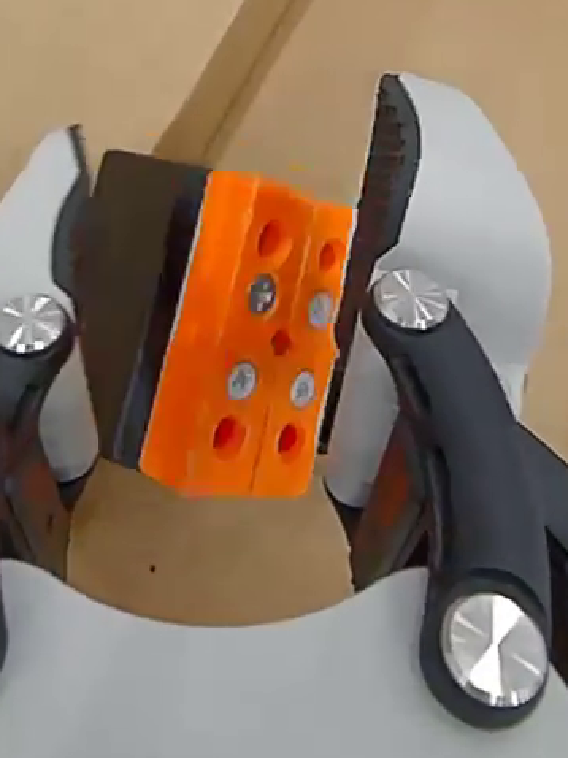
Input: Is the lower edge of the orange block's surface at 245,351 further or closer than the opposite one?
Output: further
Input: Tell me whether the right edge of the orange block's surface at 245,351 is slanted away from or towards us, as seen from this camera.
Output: away
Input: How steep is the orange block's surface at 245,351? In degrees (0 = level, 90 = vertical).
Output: 30 degrees
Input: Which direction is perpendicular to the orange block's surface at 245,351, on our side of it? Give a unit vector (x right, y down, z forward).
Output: (0.55, 0.24, -0.80)
